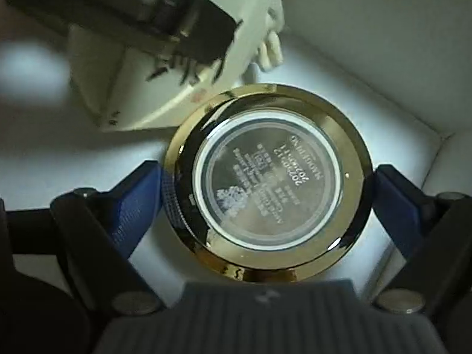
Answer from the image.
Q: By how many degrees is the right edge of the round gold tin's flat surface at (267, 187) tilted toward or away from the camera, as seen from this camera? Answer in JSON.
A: {"direction": "away", "degrees": 4}
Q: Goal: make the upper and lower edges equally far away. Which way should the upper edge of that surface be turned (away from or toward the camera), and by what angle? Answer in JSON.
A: {"turn": "toward", "degrees": 8}
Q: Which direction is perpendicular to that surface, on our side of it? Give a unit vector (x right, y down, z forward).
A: x=0.01, y=-0.15, z=-0.99
